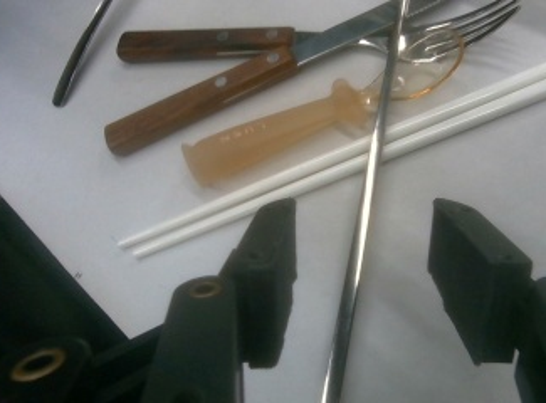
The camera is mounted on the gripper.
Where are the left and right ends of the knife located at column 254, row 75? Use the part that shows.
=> column 107, row 145 and column 397, row 8
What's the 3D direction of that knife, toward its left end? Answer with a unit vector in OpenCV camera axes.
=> x=-0.89, y=0.45, z=0.06
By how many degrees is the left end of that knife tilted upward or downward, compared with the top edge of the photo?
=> 25 degrees down
